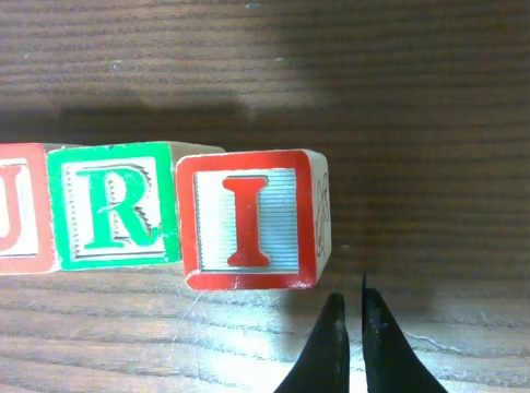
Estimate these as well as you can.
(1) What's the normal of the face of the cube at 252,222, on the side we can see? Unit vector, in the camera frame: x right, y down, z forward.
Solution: [-0.31, 0.09, -0.95]
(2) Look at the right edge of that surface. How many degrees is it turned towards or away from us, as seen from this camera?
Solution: 20 deg towards
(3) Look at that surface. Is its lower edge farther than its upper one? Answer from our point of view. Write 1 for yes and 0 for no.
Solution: 1
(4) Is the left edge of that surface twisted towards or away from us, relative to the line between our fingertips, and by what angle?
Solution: 5 deg away
